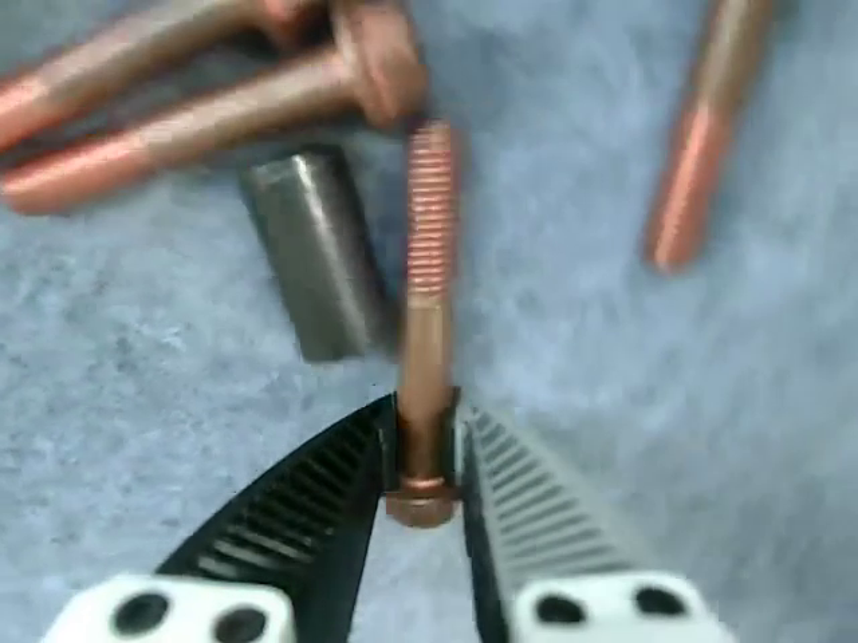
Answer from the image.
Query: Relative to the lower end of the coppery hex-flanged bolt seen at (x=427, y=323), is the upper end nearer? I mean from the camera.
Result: Yes.
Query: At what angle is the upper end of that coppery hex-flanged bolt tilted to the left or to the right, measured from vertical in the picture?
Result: 2 degrees right.
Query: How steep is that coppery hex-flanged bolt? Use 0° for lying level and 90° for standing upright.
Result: 2 degrees.
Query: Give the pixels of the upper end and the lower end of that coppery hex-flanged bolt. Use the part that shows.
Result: (x=433, y=121) and (x=421, y=527)
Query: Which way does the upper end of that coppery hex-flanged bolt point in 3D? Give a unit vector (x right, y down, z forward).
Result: [0.03, -0.90, -0.43]
